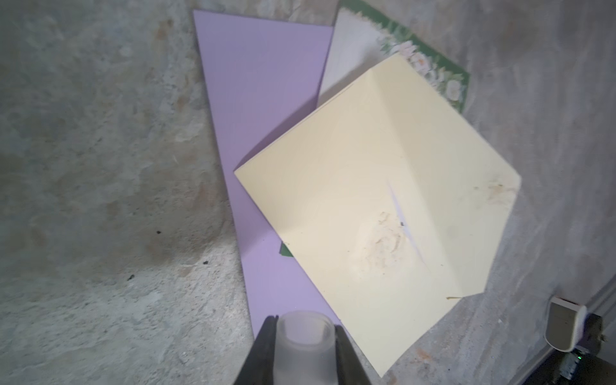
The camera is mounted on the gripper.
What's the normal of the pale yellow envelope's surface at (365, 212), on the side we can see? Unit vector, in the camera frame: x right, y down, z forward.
(0.35, 0.14, -0.93)
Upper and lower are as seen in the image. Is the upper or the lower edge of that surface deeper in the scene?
lower
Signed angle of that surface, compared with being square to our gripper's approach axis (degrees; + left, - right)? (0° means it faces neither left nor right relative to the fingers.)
-18
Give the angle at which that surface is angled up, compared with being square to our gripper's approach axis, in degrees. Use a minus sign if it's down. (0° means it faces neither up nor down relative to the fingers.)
15
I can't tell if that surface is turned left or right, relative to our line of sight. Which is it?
right
